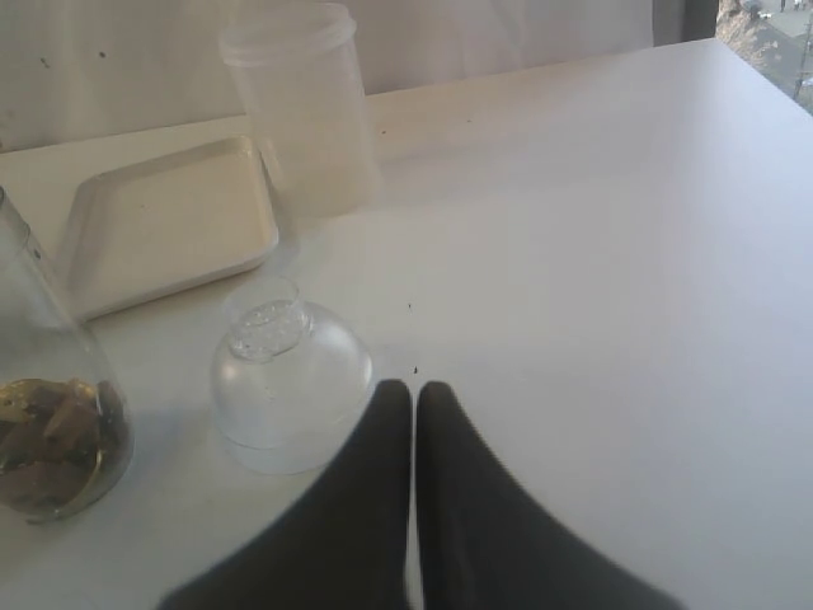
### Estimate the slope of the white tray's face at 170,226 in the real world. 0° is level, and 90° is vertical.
0°

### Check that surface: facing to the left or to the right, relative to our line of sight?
Left

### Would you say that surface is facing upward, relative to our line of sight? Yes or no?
Yes

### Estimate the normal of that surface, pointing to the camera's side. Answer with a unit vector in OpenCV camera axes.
x=-0.16, y=-0.76, z=-0.63

